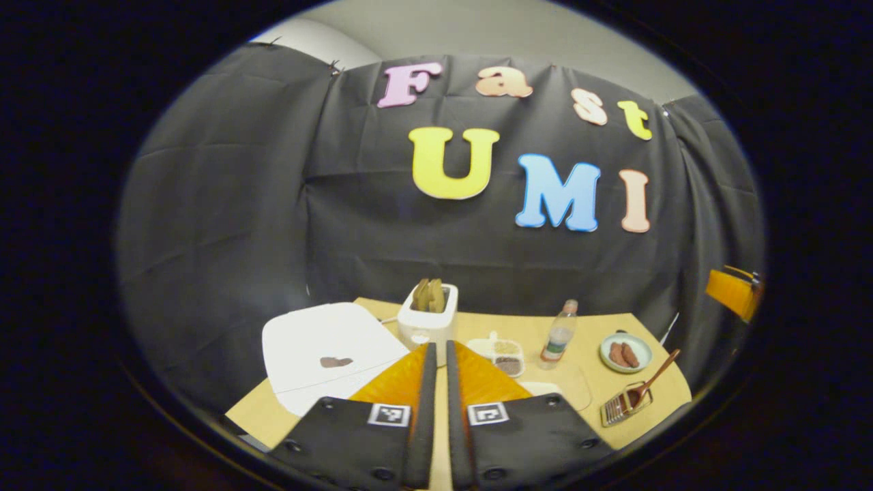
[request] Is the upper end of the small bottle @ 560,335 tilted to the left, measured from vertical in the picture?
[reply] No.
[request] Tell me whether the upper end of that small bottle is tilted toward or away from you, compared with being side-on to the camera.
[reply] Toward me.
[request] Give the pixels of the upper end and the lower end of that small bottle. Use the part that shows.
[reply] 573,300 and 542,369
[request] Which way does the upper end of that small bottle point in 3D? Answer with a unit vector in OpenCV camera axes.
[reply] [0.10, -0.98, -0.16]
